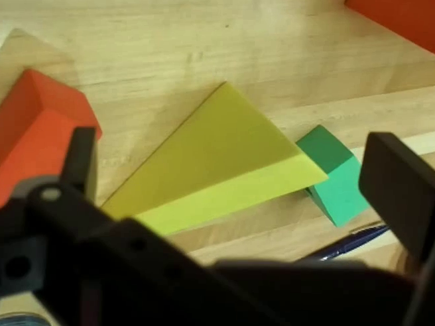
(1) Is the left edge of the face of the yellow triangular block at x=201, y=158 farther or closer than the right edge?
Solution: Farther.
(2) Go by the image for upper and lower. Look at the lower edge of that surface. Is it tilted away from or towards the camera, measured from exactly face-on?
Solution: Towards.
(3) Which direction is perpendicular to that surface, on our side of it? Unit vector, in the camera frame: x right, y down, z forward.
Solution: [-0.53, -0.35, -0.77]
